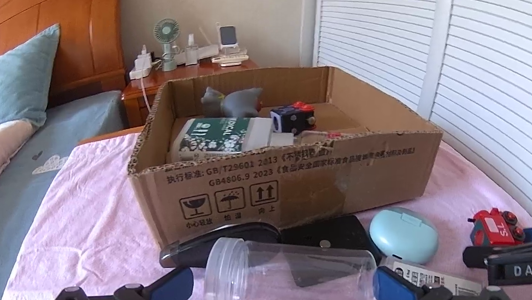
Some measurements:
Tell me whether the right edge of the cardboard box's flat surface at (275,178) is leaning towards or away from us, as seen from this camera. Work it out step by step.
Normal (right, down, forward): (0.25, 0.47, -0.85)
Result: away
